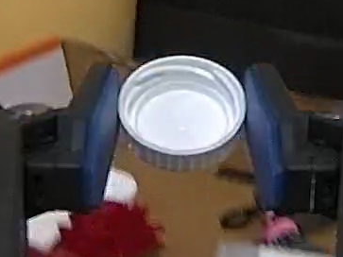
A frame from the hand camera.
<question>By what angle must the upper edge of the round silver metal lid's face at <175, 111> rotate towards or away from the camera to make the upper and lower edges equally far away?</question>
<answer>turn it 26° towards the camera</answer>
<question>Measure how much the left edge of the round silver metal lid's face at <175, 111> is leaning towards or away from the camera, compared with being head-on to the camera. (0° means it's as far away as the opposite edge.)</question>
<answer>2° towards</answer>
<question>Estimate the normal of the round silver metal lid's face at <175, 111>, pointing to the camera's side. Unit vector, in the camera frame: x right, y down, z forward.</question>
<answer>[0.02, -0.42, -0.91]</answer>
